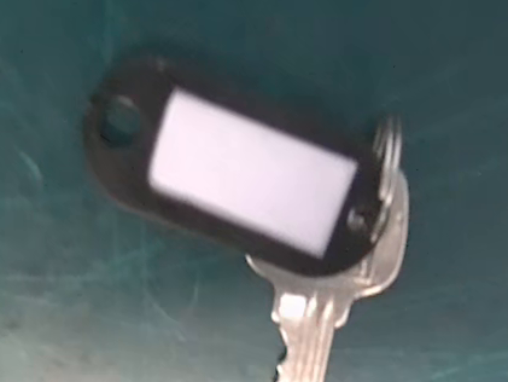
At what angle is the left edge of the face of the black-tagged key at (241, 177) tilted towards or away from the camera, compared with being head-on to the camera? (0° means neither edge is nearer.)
5° towards the camera
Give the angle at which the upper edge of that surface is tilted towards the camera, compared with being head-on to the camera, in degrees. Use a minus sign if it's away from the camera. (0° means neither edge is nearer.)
4
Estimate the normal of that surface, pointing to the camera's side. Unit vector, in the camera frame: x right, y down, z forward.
[0.10, 0.09, -0.99]
